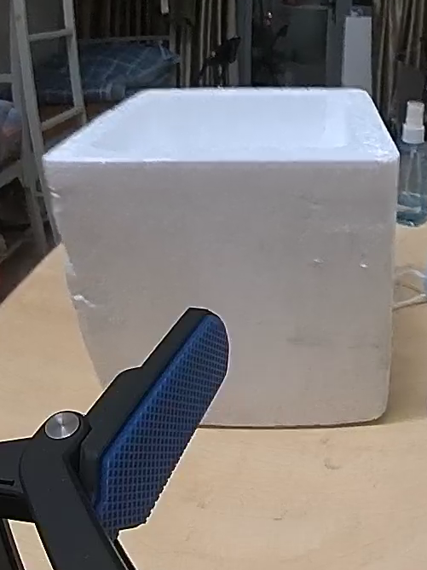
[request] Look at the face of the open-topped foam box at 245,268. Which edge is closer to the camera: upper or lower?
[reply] Upper
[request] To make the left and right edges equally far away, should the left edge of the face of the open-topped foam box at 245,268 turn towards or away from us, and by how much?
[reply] Turn it 8 degrees towards us
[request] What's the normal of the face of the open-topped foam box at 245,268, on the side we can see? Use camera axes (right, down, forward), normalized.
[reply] [-0.17, 0.51, -0.84]
